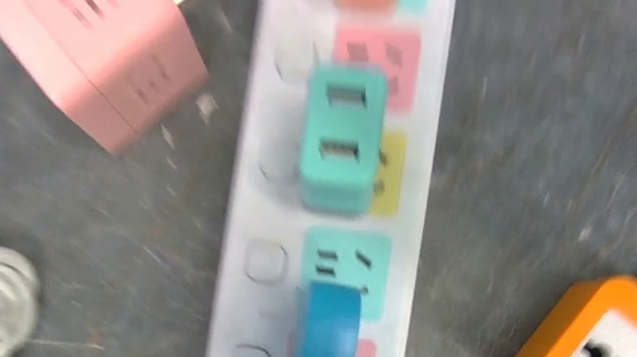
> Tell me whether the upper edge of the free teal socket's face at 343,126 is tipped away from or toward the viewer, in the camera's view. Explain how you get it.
Normal (right, down, forward): (-0.02, -0.26, -0.97)
Result: away from the viewer
